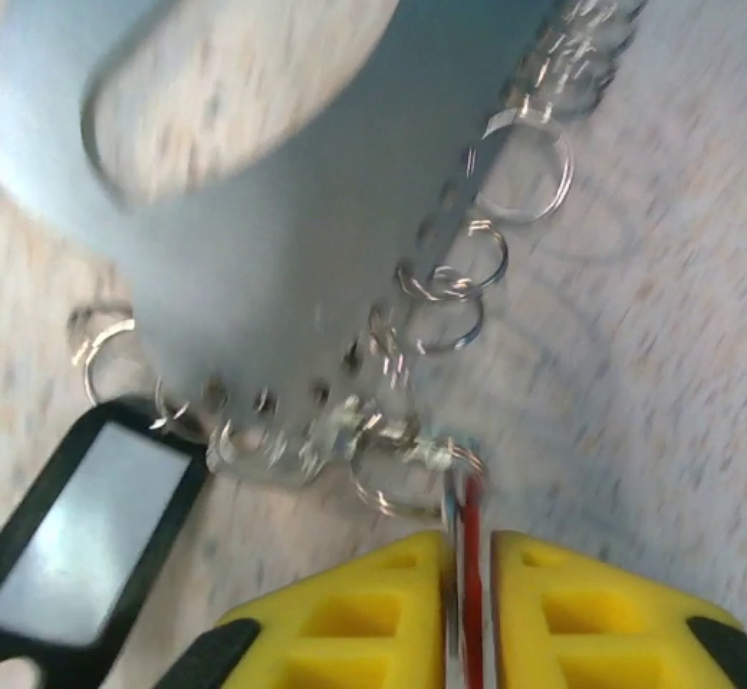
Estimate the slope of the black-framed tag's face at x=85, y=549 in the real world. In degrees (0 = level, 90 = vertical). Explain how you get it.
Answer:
Normal (right, down, forward): x=0.34, y=-0.13, z=-0.93
Up: x=0.31, y=-0.05, z=-0.95
Result: 5°
